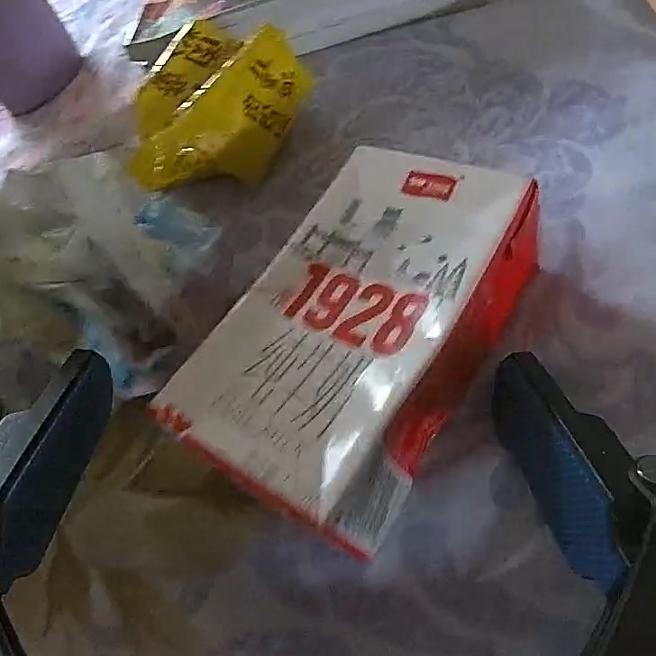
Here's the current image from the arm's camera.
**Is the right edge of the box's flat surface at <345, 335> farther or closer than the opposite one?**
closer

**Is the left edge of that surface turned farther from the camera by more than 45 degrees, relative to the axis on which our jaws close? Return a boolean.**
false

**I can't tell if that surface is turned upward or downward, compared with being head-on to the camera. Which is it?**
upward

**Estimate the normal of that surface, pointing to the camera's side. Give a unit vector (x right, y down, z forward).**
(-0.31, -0.56, -0.77)

